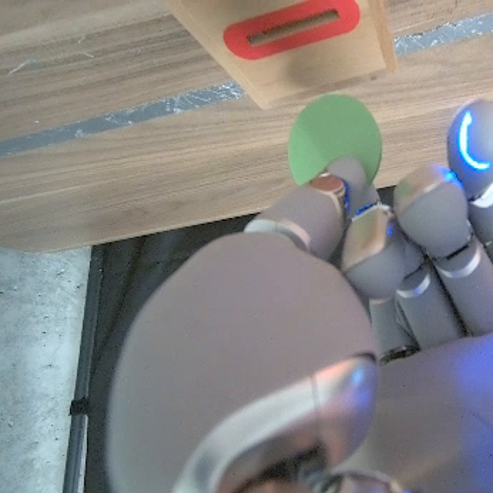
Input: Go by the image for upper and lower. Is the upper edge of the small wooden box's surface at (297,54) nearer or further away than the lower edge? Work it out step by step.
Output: Normal (right, down, forward): [0.05, 0.96, -0.27]
Result: Nearer
